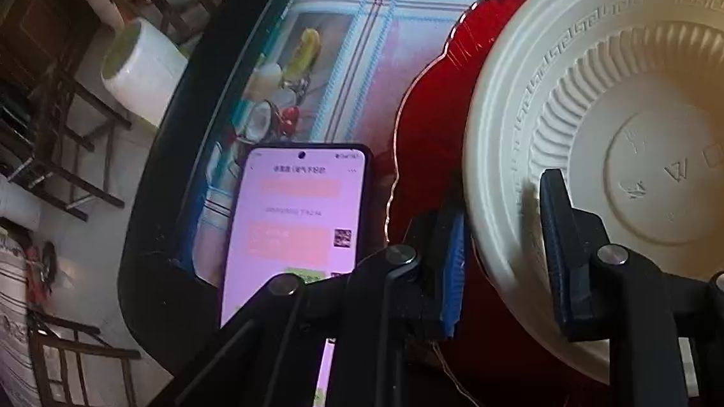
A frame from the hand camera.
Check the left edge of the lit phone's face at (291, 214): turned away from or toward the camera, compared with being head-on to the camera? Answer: away from the camera
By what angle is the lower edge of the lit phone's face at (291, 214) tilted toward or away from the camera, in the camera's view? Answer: 19 degrees toward the camera
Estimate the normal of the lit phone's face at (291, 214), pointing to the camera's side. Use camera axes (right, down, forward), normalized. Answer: x=-0.36, y=-0.31, z=-0.88
